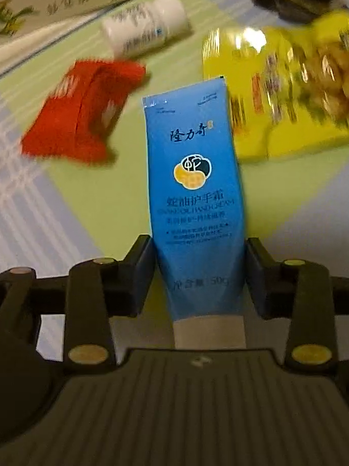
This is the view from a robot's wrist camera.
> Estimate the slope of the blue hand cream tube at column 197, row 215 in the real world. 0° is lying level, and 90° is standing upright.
5 deg
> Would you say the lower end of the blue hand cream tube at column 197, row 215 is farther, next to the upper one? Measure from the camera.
no
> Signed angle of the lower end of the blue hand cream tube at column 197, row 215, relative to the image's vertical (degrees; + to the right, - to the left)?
6
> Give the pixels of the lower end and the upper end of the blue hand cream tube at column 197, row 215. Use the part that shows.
column 211, row 349 and column 185, row 80
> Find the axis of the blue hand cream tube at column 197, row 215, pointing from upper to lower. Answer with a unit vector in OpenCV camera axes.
[0.07, 0.95, -0.31]
